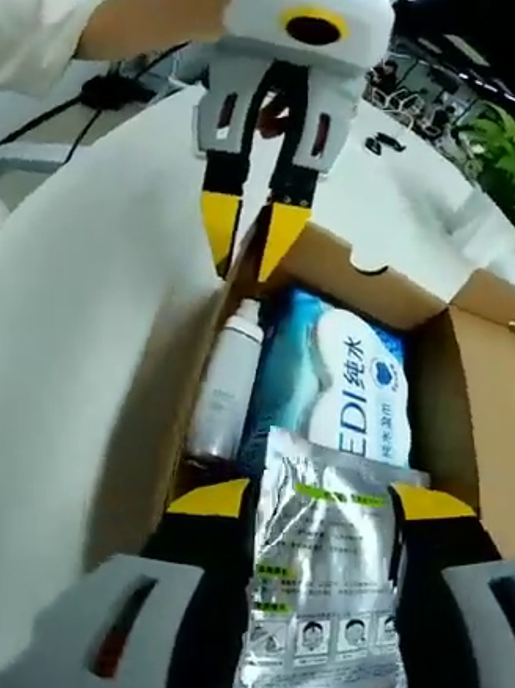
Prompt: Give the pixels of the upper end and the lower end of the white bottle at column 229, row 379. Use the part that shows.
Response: column 252, row 299 and column 209, row 460

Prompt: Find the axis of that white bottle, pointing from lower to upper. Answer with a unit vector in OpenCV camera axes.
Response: [0.19, -0.77, 0.61]

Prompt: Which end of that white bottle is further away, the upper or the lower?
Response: The upper end.

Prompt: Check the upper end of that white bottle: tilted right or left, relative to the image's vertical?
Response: Right.

